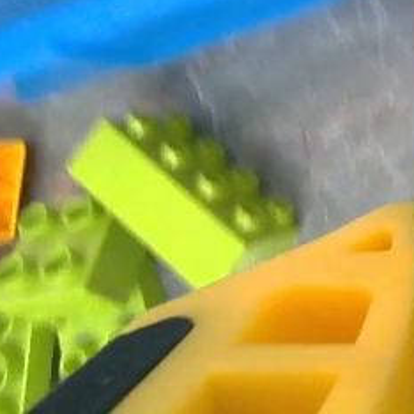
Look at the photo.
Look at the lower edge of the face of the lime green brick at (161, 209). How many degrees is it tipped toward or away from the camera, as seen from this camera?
Away by 6°.
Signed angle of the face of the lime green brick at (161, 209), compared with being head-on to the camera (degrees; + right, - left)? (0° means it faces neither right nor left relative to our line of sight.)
-38
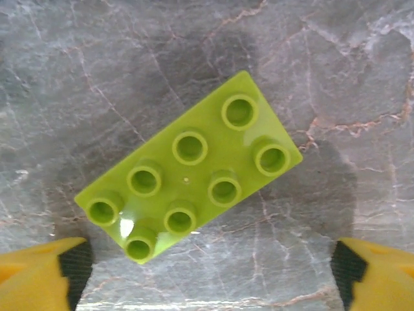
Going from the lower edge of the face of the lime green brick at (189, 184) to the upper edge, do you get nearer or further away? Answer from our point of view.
Nearer.
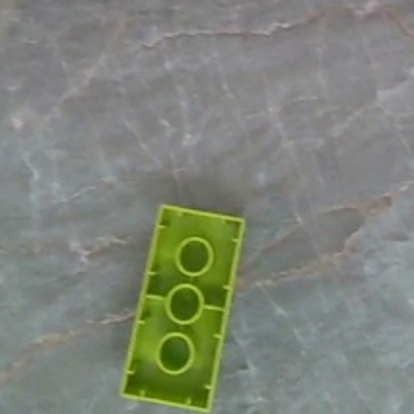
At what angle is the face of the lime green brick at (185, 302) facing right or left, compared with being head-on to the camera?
Left by 7°.
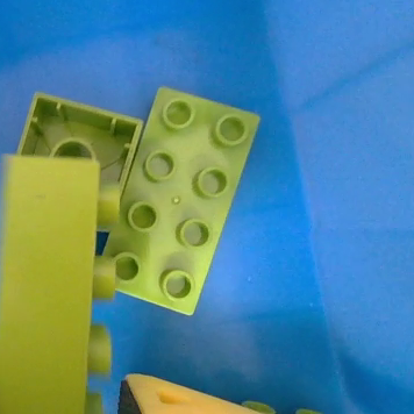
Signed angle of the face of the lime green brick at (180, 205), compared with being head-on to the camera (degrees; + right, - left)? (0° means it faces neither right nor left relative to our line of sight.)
13
